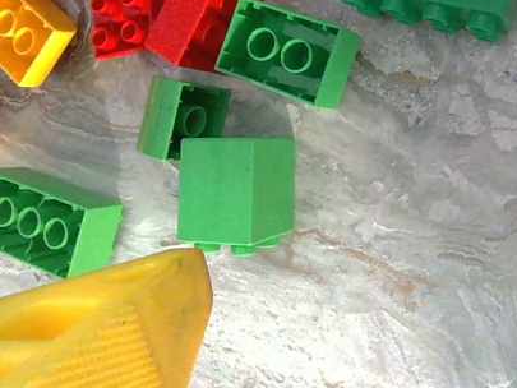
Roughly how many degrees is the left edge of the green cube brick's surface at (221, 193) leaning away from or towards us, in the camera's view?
35° away from us
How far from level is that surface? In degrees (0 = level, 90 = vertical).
1°
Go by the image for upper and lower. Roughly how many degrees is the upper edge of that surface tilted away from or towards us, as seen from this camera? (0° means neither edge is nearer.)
5° towards us
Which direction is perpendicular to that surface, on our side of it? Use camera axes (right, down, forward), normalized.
(-0.52, 0.07, -0.85)
